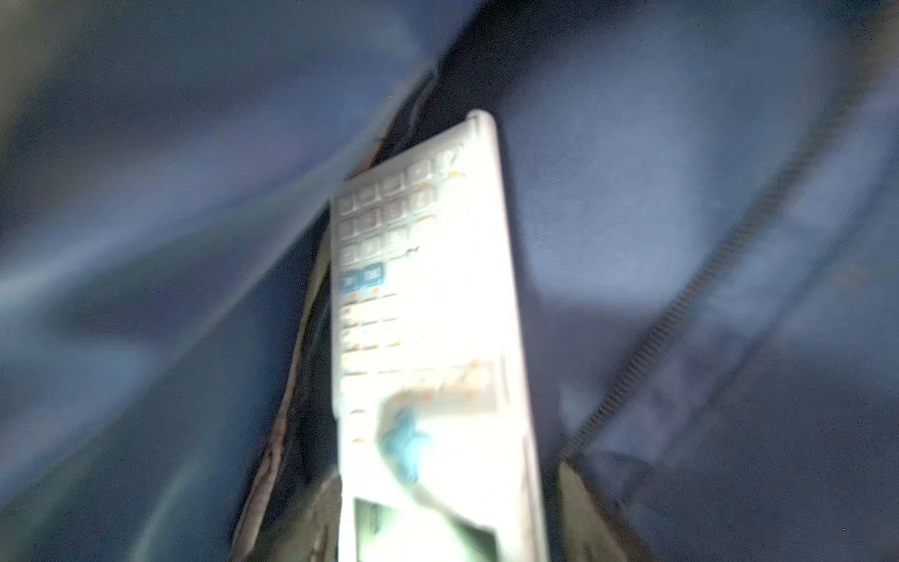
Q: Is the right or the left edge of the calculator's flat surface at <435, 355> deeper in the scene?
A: Left.
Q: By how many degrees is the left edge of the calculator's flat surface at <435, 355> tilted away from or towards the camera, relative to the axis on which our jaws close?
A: 28° away.
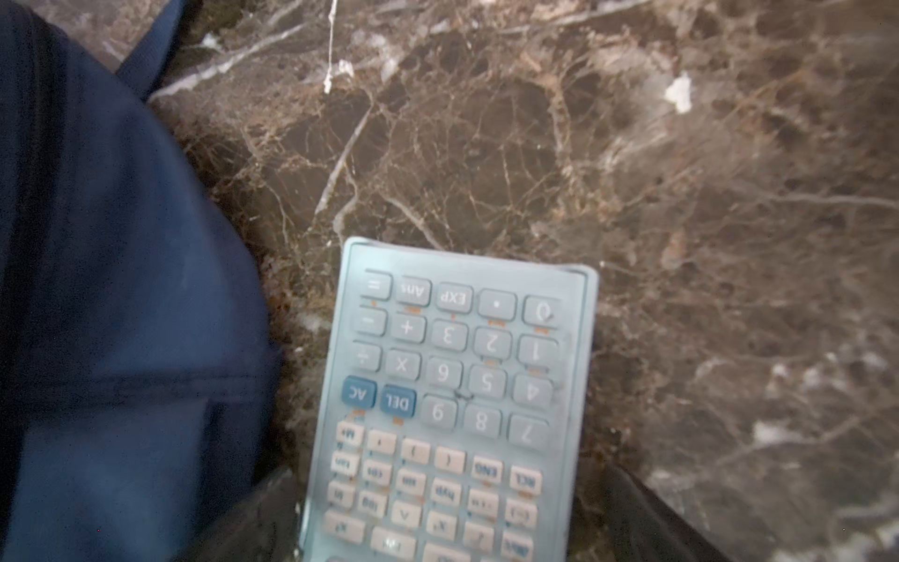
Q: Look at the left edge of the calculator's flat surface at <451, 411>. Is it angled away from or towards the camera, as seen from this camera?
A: Away.
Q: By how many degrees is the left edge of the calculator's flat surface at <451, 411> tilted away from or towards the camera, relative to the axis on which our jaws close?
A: 10° away.
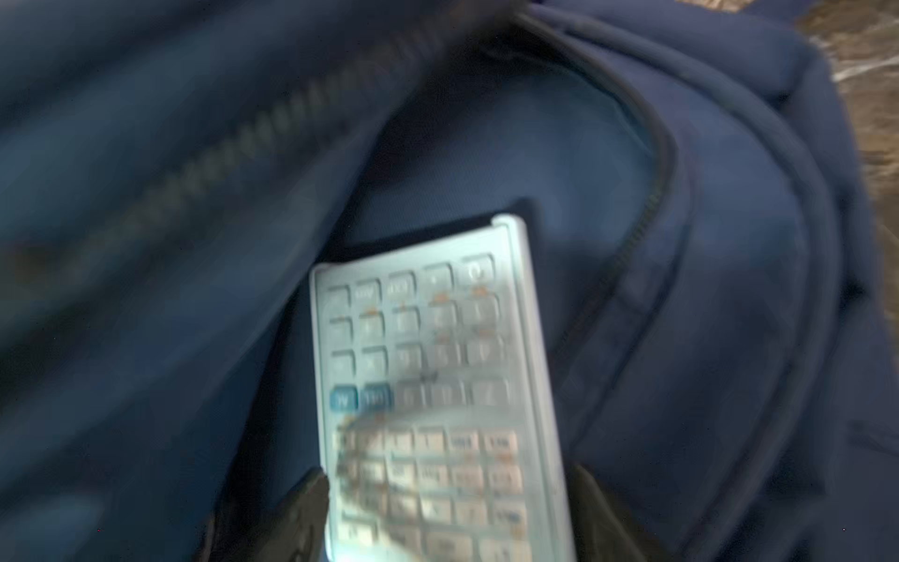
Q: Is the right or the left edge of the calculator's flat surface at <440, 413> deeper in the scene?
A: Left.
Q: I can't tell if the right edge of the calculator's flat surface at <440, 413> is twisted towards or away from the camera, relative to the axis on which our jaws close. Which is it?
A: Towards.
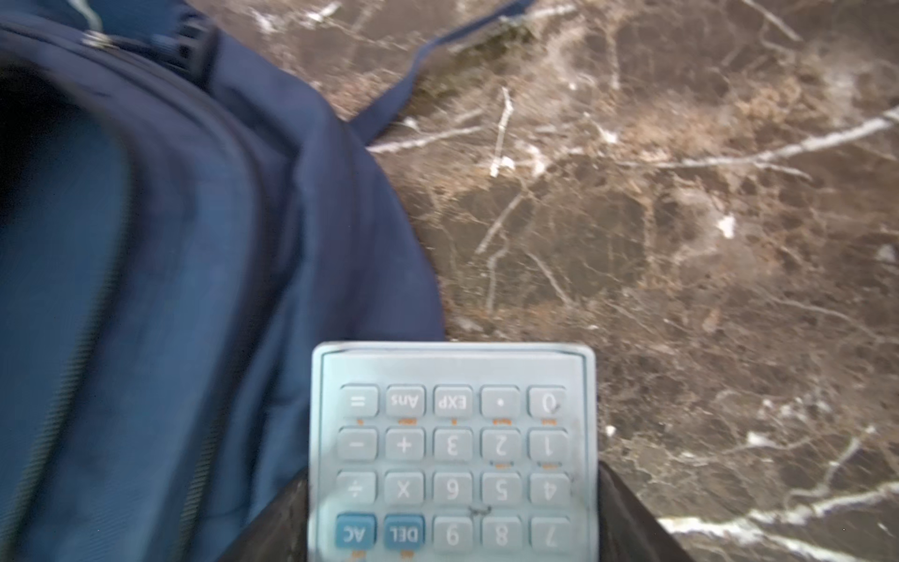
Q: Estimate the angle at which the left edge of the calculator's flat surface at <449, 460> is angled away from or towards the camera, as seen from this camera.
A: 0°.
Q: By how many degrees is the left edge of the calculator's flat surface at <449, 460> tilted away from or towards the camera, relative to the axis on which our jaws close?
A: 1° away.
